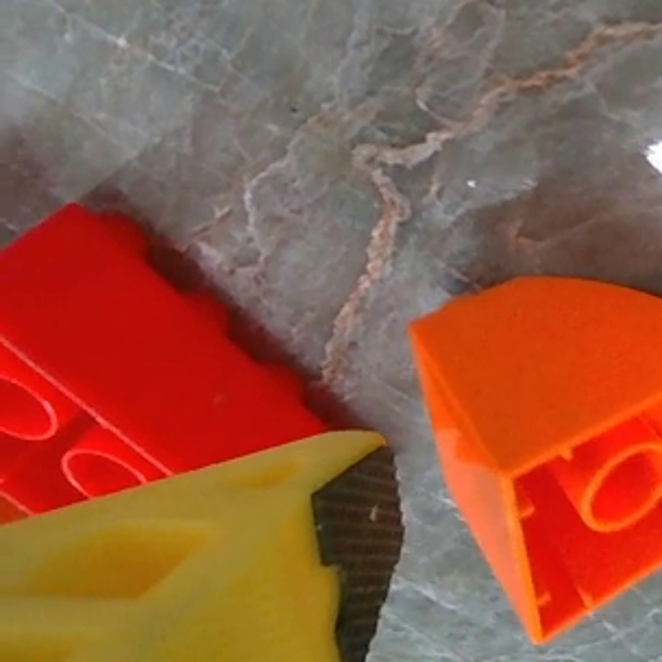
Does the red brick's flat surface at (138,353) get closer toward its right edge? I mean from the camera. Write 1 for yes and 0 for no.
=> 0
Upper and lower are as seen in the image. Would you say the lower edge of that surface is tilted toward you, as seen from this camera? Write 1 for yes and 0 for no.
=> 1
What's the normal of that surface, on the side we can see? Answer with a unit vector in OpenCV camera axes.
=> (0.56, -0.32, -0.77)
